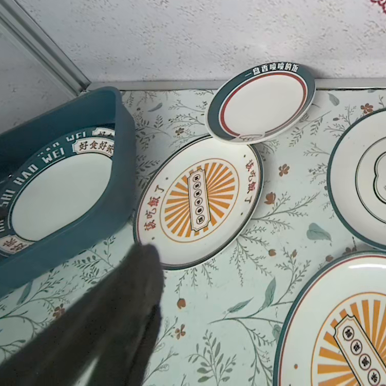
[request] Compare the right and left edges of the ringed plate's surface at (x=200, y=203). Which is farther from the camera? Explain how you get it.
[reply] Normal (right, down, forward): x=-0.48, y=-0.49, z=-0.73
Result: the left edge
